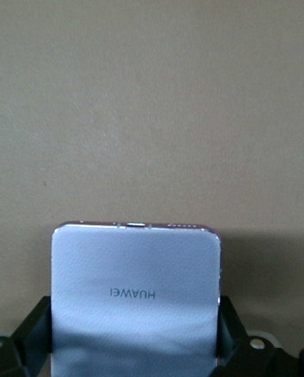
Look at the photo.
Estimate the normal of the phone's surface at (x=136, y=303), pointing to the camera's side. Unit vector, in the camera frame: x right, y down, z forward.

(-0.05, 0.02, -1.00)

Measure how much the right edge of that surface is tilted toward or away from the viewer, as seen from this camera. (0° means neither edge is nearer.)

6° toward the viewer.

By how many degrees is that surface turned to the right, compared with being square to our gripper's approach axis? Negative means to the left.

-2

